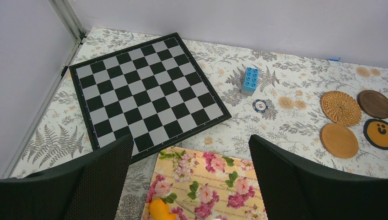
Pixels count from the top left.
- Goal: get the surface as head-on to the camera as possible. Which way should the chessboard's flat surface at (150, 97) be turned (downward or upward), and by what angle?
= Turn it down by 32 degrees
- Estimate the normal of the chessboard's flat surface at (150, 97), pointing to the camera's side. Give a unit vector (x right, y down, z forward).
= x=0.05, y=-0.47, z=-0.88
